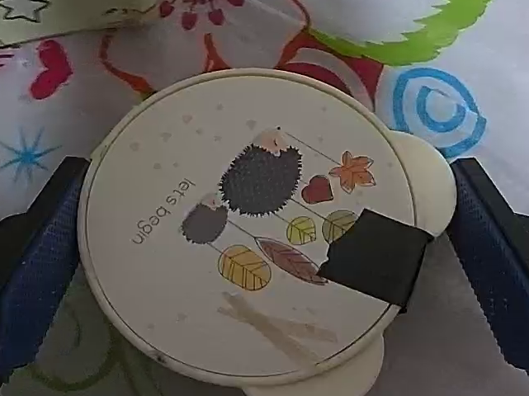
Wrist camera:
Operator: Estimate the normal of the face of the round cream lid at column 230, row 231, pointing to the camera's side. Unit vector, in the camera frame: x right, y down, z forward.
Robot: [-0.01, -0.36, -0.93]
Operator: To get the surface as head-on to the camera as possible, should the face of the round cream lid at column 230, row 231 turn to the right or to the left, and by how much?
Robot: Turn it to the right by 4 deg.
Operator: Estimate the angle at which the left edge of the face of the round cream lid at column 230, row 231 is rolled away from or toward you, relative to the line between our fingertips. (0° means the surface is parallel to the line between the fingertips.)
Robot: 0 deg.
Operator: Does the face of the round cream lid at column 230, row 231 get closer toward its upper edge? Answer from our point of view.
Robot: No.
